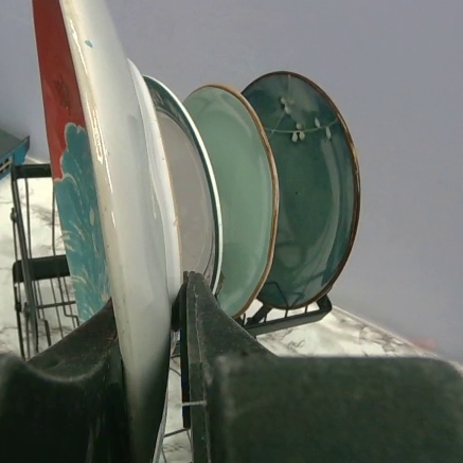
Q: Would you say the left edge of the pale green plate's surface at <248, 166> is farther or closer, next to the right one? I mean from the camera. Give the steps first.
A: Normal (right, down, forward): x=-0.79, y=0.03, z=-0.61
Result: Farther
